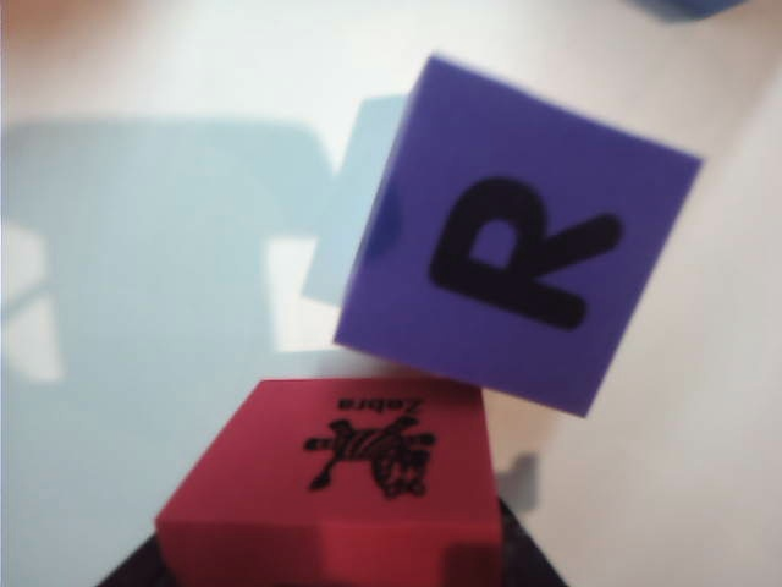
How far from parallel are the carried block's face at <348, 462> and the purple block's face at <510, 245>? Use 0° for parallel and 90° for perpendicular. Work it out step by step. Normal (right, down, forward): (-0.02, -0.97, -0.25)
Other normal: (0.03, 0.24, -0.97)
Result: 89°
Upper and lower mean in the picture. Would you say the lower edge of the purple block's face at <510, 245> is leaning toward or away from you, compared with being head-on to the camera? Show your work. Normal (right, down, forward): (0.03, 0.24, -0.97)
Result: away
